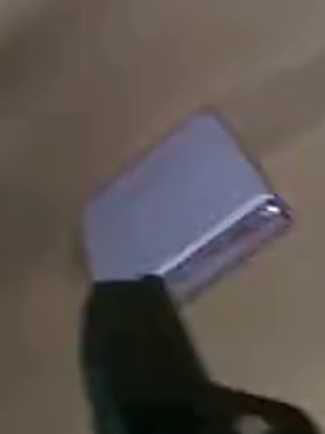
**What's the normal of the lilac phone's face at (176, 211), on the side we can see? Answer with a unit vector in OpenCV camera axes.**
x=-0.59, y=-0.65, z=-0.48

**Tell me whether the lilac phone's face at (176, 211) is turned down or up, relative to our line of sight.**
Up

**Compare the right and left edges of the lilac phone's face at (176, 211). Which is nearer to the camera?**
The right edge

